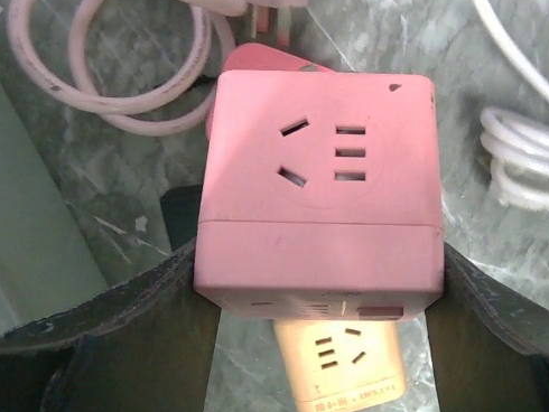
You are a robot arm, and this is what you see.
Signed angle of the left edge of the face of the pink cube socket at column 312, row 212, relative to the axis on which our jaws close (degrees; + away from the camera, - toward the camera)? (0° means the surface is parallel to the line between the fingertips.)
1

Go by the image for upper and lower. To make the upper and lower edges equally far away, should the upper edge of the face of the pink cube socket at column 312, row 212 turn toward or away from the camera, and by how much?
Turn it 19° toward the camera

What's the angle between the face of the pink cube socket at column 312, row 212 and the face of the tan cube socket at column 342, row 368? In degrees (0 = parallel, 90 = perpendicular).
33°

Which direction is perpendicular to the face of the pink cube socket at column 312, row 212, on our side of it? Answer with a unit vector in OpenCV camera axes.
[-0.15, -0.34, -0.93]

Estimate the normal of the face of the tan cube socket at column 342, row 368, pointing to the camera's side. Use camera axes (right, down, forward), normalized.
[0.01, 0.21, -0.98]

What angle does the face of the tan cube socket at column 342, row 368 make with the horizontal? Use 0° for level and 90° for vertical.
1°

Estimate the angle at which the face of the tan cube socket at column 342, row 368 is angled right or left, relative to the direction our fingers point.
12° right

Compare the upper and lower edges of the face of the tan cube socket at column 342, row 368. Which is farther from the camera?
Lower

